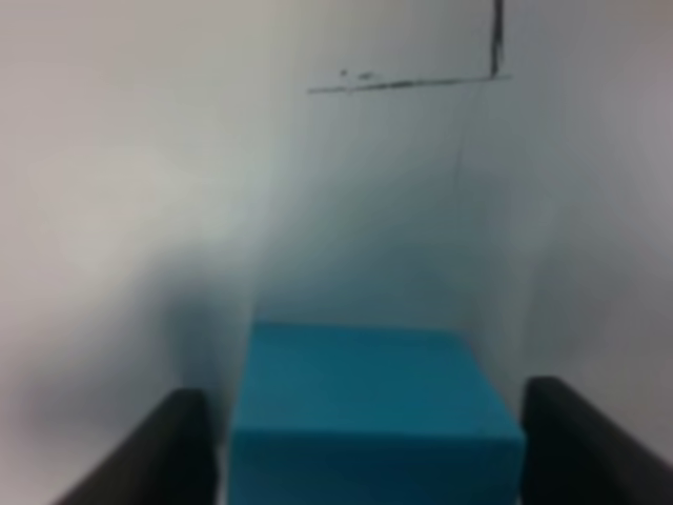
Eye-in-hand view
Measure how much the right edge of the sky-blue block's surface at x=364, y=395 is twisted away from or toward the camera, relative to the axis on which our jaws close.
2 degrees away.
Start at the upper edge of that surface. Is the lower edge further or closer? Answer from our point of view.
Closer.
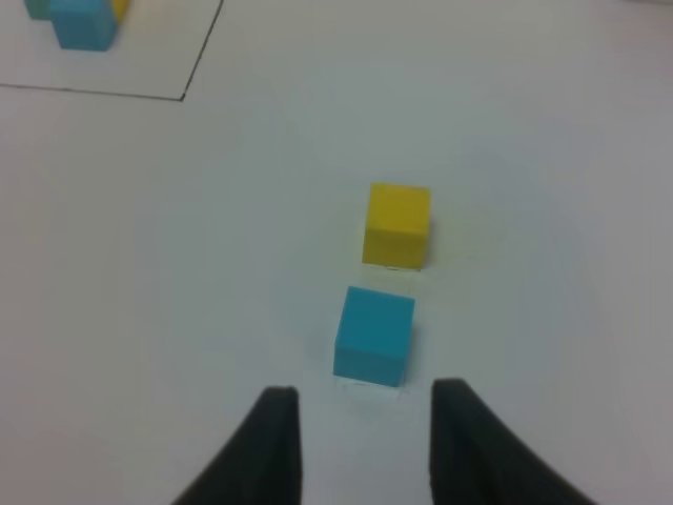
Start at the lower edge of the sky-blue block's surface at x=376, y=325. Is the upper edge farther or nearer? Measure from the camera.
Farther.
